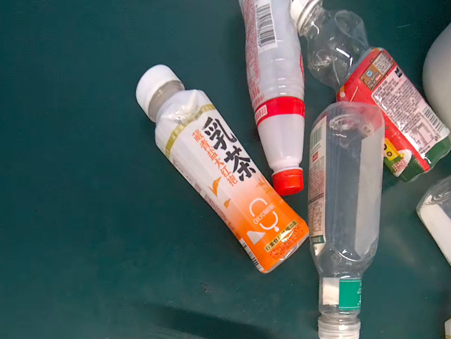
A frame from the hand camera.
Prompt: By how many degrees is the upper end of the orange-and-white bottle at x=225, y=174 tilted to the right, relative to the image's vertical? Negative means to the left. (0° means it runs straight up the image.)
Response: -38

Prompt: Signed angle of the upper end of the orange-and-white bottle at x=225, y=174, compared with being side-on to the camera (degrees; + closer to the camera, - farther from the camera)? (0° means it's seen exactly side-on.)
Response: -13

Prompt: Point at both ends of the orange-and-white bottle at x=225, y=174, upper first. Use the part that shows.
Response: x=145, y=72 and x=288, y=256

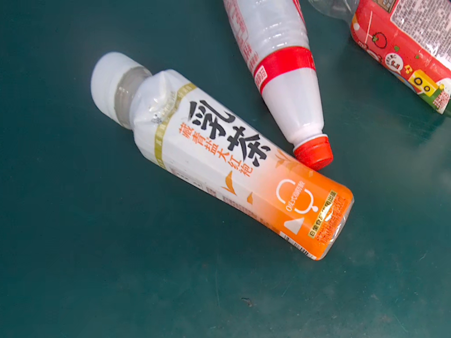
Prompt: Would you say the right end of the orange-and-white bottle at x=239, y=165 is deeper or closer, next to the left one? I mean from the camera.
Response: closer

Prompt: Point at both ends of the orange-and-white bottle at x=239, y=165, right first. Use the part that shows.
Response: x=339, y=232 and x=93, y=69

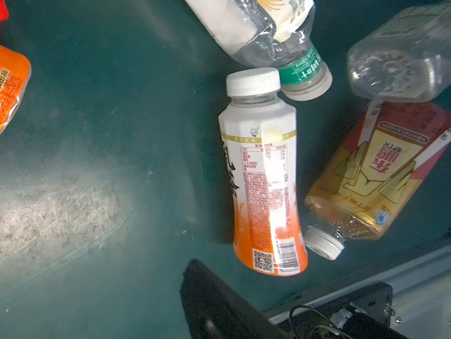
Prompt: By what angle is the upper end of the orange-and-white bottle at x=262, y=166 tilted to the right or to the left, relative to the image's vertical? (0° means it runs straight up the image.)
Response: to the left by 5°

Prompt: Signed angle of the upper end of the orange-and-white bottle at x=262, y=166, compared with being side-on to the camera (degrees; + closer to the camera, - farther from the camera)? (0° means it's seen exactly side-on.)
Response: 23

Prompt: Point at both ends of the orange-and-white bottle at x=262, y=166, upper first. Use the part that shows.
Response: x=253, y=69 and x=271, y=274

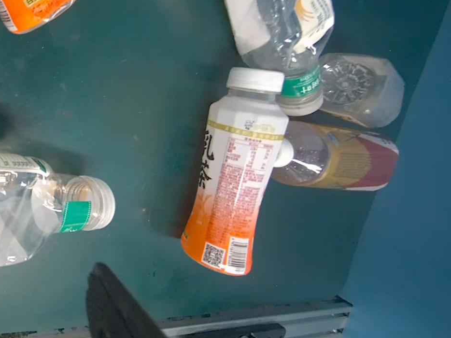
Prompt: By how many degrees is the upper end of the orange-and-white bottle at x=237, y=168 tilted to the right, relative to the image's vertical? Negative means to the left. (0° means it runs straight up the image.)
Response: 16

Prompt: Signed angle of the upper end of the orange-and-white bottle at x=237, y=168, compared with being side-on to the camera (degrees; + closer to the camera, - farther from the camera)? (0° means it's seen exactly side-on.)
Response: 14

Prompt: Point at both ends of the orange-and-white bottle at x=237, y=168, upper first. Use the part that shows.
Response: x=264, y=69 and x=209, y=268

